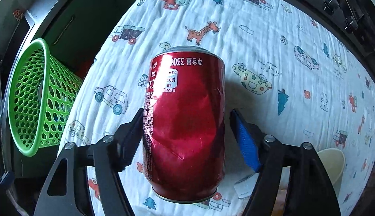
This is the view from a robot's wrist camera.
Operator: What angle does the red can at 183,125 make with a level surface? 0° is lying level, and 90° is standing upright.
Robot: 0°
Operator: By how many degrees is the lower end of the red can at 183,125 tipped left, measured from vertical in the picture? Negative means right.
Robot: 1
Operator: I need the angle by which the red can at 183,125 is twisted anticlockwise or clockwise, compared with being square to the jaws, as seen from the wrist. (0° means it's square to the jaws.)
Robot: Clockwise by 1°
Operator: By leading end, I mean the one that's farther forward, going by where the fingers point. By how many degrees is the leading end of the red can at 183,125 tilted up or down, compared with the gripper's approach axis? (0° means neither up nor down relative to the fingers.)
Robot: Up by 56°
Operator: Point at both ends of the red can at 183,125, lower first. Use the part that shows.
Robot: 182,203 and 184,46
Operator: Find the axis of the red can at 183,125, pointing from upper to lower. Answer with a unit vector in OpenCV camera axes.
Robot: x=-0.01, y=1.00, z=-0.09
